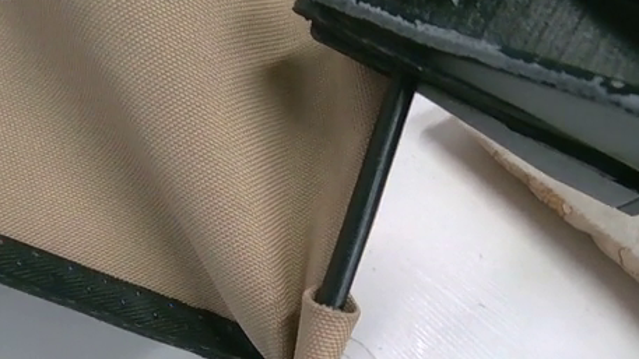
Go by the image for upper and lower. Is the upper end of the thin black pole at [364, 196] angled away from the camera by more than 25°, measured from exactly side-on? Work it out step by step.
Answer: Ends: upper [404, 77]; lower [327, 306]
Axis, lower to upper (right, down, forward): (0.32, -0.92, 0.23)
Result: No
